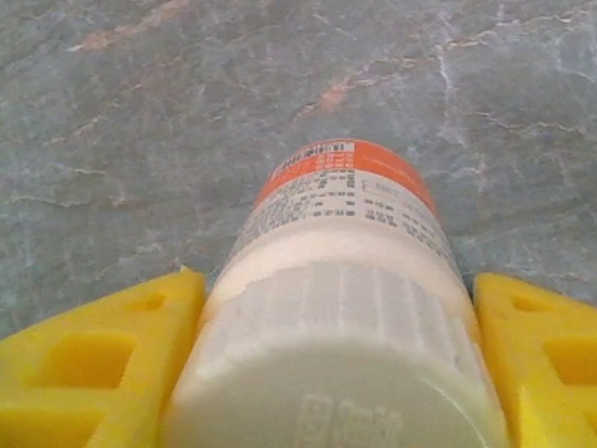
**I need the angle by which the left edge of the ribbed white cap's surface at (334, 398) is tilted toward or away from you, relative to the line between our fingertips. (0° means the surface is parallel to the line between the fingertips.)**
away by 4°

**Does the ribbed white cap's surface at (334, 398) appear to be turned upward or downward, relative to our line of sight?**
down

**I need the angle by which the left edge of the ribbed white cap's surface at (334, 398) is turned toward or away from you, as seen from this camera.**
away by 5°

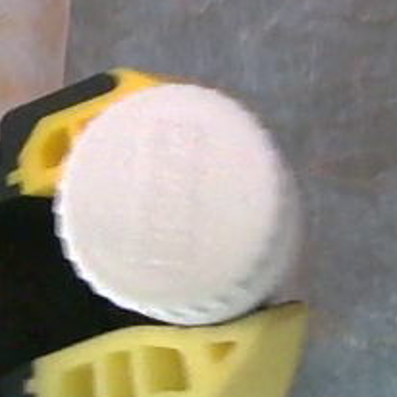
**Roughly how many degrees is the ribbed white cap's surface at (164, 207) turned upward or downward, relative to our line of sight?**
up by 5°

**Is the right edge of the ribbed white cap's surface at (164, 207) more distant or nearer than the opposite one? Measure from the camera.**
nearer

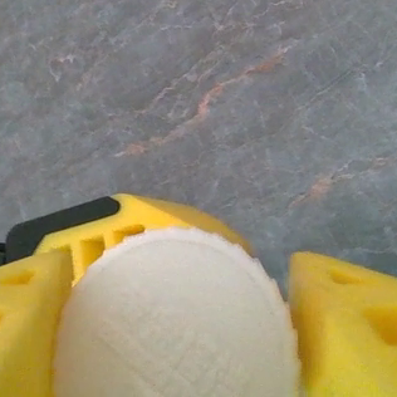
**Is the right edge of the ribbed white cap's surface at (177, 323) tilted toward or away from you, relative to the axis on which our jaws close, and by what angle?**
toward by 6°

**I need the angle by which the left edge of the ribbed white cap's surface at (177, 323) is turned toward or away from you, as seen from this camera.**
away by 7°

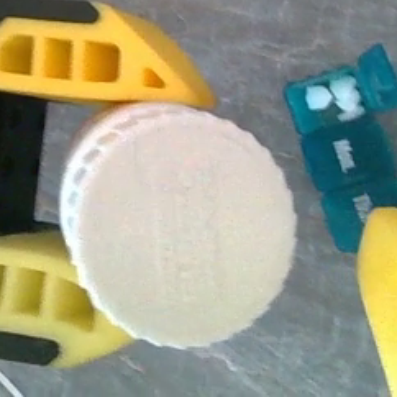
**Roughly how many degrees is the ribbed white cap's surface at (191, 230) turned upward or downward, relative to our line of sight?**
down by 13°

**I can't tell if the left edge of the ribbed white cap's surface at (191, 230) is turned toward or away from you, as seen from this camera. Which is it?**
toward

